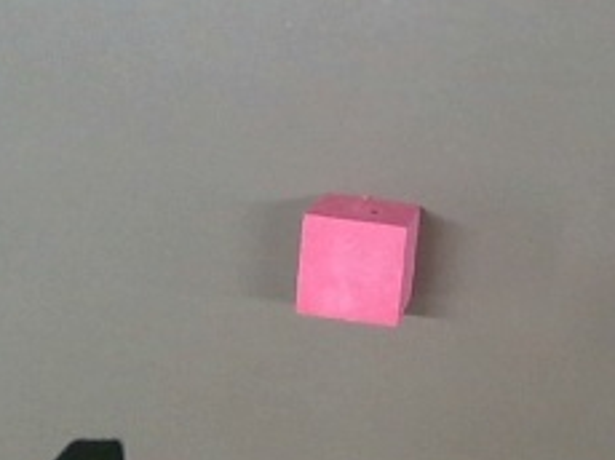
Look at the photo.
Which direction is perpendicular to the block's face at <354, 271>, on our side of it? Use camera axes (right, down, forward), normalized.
x=-0.24, y=0.21, z=-0.95
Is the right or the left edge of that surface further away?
left
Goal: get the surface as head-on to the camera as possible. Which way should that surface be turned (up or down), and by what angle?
turn it up by 14 deg
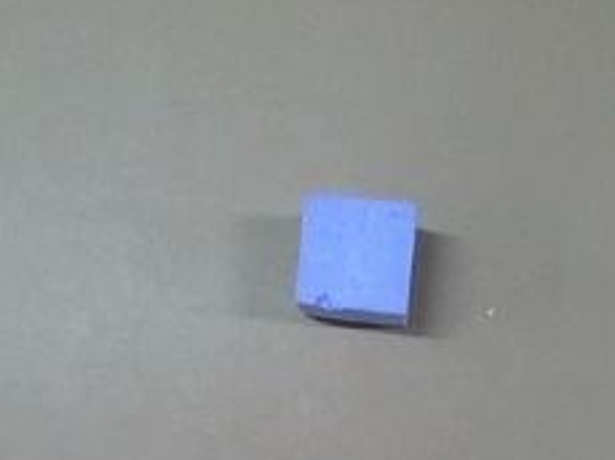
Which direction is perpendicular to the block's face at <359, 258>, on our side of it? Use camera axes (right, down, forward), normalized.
x=0.00, y=-0.16, z=-0.99
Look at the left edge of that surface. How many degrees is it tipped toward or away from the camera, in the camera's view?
toward by 3 deg
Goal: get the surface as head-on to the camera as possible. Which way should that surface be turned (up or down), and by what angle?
turn it down by 8 deg
